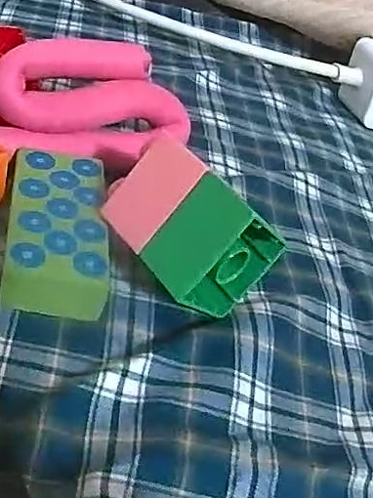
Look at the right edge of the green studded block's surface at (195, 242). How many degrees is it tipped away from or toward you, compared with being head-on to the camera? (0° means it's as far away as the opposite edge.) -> 24 deg toward
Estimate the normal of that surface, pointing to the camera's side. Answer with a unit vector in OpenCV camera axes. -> [-0.41, -0.23, -0.88]
